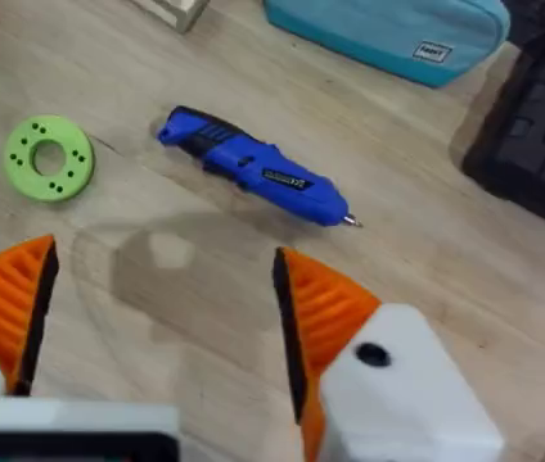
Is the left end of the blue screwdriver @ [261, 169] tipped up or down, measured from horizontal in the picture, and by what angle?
up by 29 degrees

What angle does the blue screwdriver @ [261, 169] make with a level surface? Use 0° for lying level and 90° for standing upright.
3 degrees

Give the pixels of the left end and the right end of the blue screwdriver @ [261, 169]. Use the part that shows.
[167, 116] and [360, 225]

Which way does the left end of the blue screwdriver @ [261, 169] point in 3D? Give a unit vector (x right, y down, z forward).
x=-0.85, y=-0.50, z=-0.18

